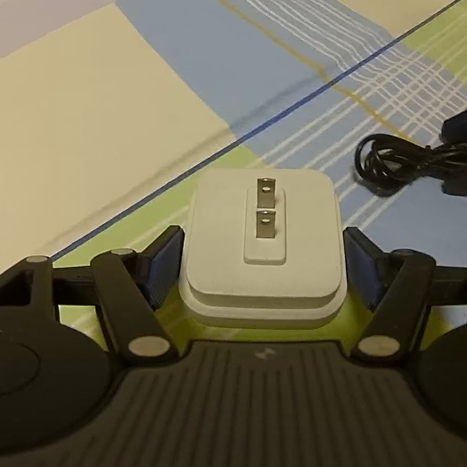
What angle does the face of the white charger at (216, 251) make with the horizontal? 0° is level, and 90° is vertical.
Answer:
1°
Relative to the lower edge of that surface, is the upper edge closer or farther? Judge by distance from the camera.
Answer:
Farther
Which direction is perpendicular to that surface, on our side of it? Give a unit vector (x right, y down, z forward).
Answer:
[-0.05, -0.42, -0.91]
